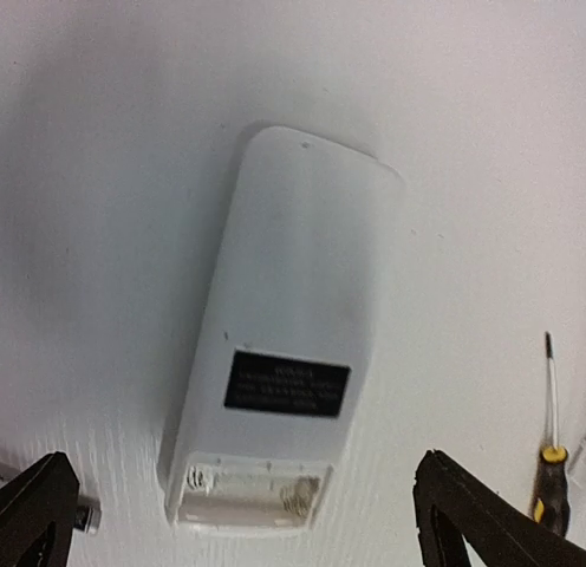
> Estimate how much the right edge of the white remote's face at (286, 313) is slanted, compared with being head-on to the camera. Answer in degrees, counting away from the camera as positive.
20
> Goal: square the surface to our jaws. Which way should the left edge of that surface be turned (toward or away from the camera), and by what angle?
Turn it 14° away from the camera.
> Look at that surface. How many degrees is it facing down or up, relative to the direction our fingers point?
22° up.
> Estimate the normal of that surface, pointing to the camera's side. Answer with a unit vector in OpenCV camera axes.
(0.35, 0.07, -0.94)
